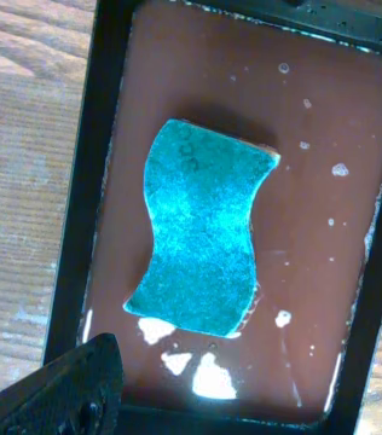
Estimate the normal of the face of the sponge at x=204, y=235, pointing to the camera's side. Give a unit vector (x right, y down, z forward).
(-0.06, 0.16, -0.99)
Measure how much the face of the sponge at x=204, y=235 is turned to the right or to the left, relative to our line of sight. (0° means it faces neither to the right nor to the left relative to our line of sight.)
To the left by 2 degrees
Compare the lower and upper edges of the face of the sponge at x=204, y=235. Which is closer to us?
The upper edge
